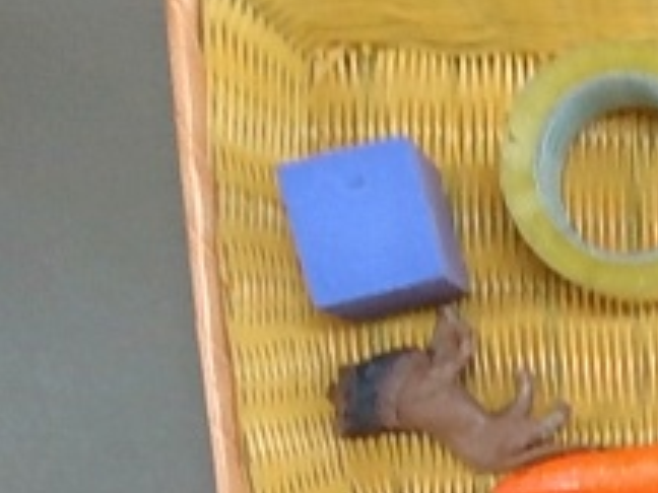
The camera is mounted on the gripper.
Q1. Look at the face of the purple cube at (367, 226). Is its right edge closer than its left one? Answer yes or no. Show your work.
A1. Normal (right, down, forward): x=-0.28, y=-0.15, z=-0.95
Result: Yes

